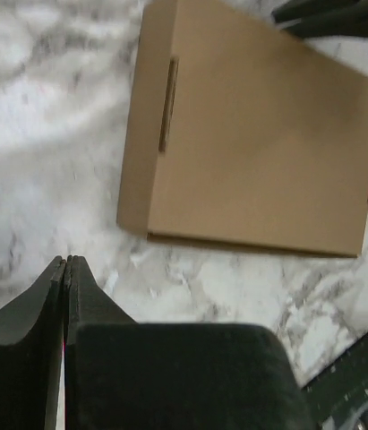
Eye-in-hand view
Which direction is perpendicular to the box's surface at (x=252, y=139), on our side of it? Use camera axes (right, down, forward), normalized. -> x=0.65, y=0.08, z=-0.75
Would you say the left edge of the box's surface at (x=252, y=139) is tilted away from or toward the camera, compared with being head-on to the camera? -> Toward the camera
